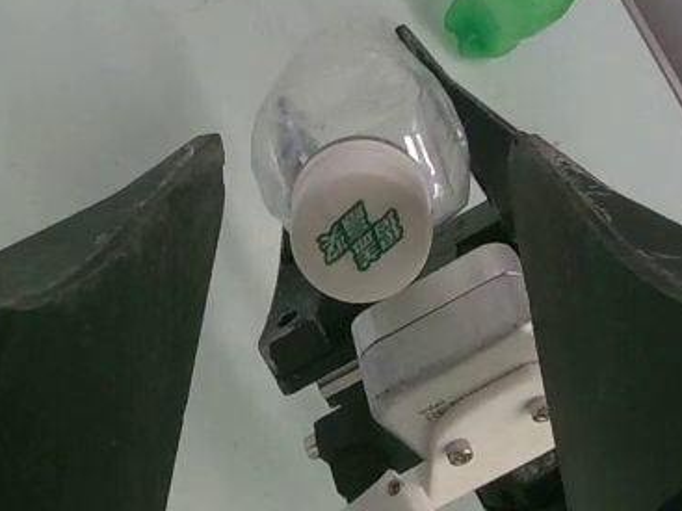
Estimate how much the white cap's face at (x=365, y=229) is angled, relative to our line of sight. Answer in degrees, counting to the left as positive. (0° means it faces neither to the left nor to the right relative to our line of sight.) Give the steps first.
Normal (right, down, forward): [0.00, 0.42, -0.91]
Result: -2
